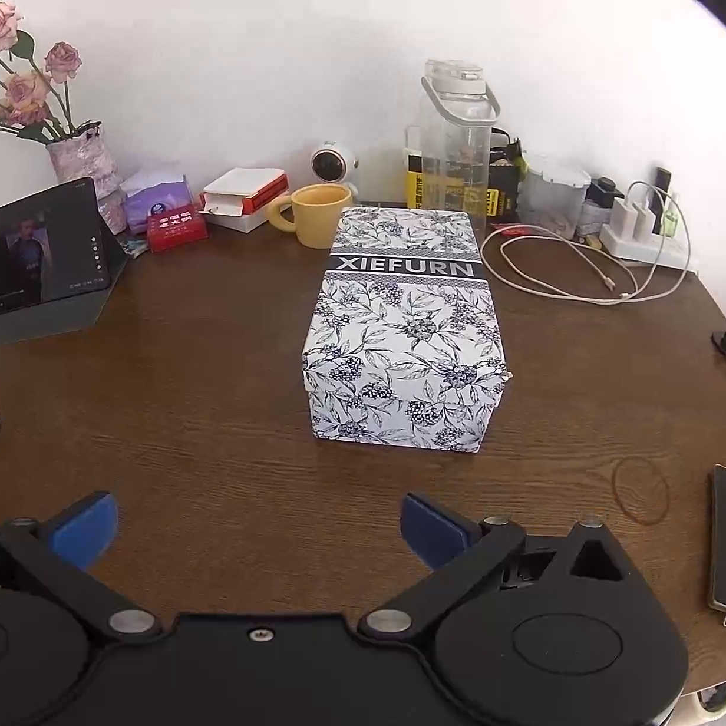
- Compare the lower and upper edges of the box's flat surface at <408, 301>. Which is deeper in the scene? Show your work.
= Normal (right, down, forward): [-0.03, -0.71, -0.70]
Result: The upper edge
